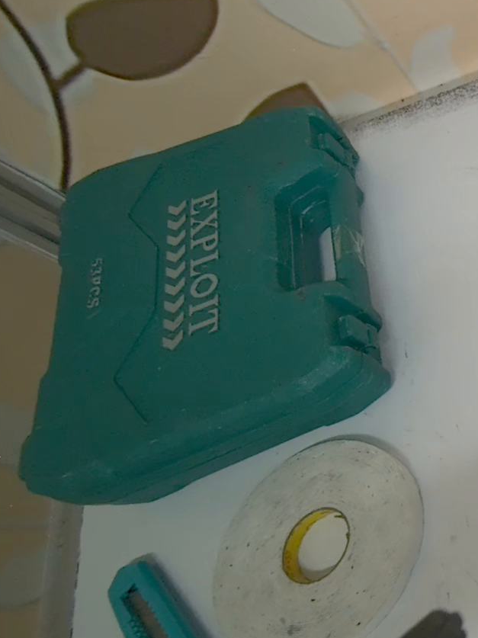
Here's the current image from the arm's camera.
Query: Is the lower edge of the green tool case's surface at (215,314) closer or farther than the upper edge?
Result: Closer.
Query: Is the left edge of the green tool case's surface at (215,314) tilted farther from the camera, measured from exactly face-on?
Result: Yep.
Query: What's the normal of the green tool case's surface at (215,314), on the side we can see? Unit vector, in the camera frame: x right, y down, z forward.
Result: (-0.66, -0.43, -0.62)
